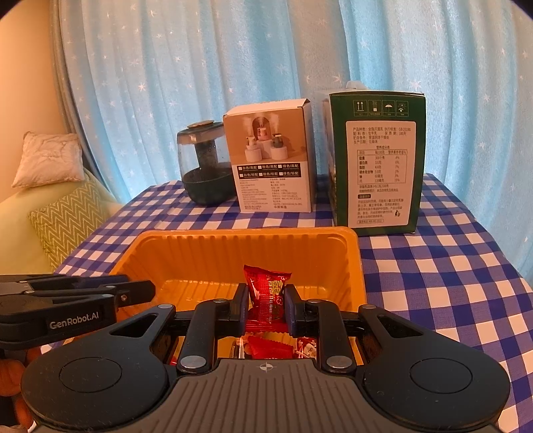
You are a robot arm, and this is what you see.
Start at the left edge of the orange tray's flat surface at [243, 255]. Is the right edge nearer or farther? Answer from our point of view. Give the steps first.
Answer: Normal (right, down, forward): [-0.22, 0.33, -0.92]
Result: nearer
